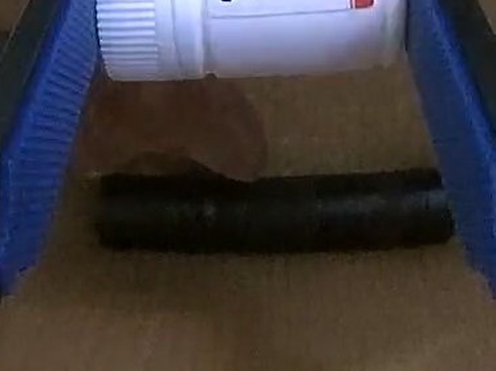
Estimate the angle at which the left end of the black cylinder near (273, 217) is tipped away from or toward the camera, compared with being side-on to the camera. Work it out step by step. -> Ends: left (93, 215); right (453, 204)
Axis, right to left (right, down, forward): (-1.00, 0.02, 0.05)
Result: away from the camera by 1°
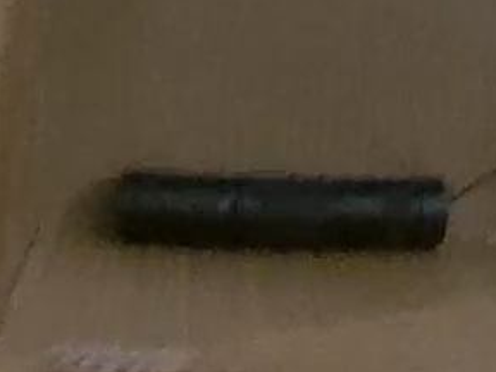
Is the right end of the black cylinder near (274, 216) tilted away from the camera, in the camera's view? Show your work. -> Ends: right (455, 215); left (94, 208)
Axis, left to right (right, down, forward): (0.99, 0.05, 0.12)
Result: yep
